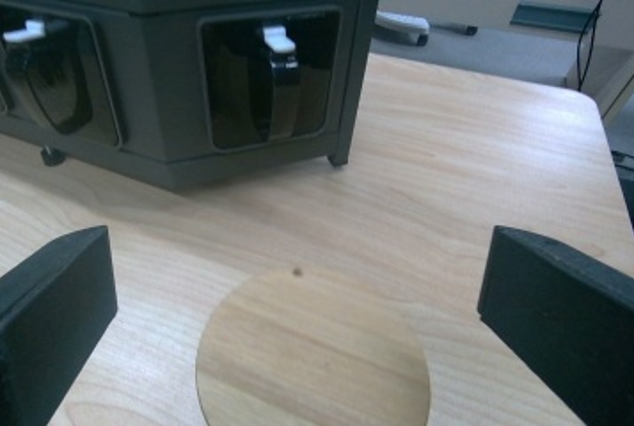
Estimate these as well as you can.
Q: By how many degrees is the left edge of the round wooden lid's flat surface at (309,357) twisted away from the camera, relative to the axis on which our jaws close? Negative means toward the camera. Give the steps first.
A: Normal (right, down, forward): x=0.11, y=-0.70, z=-0.71
Line between the fingertips: x=0.99, y=0.01, z=0.15
Result: 0
